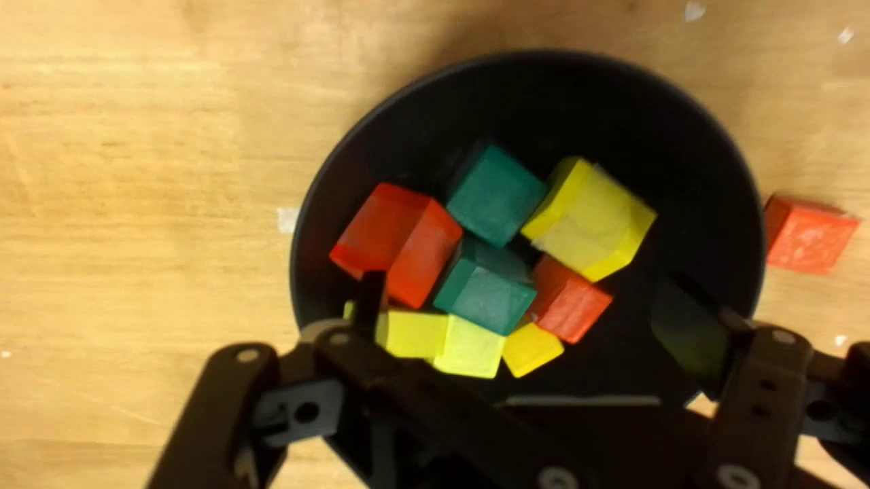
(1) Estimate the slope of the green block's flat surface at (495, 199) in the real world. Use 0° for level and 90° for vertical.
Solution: 11°.
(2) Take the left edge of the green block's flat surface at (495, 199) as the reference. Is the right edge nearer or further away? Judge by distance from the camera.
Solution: Further away.
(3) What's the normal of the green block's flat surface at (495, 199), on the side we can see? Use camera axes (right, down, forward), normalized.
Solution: x=0.10, y=0.30, z=-0.95
